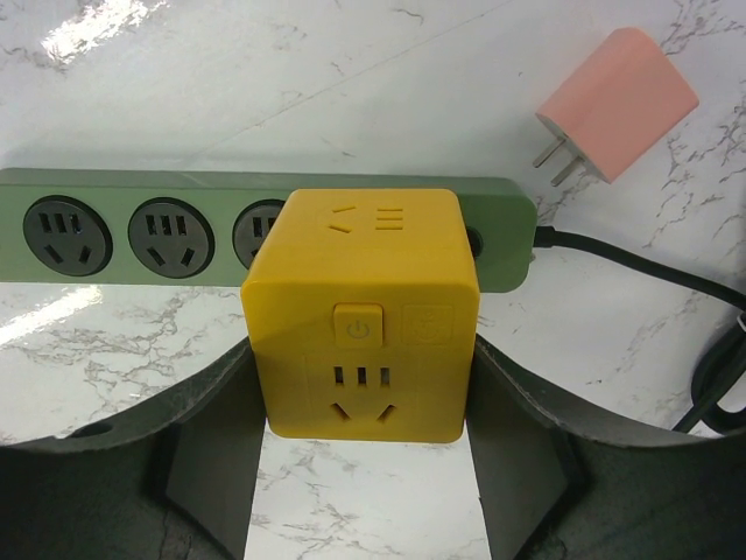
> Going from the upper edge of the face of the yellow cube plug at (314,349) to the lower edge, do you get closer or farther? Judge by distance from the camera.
farther
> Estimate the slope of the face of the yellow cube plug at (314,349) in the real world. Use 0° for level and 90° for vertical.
7°
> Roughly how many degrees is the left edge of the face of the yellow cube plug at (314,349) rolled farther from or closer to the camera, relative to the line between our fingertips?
4° farther from the camera
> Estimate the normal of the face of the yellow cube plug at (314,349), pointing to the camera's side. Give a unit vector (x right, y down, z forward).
(-0.05, 0.53, -0.85)
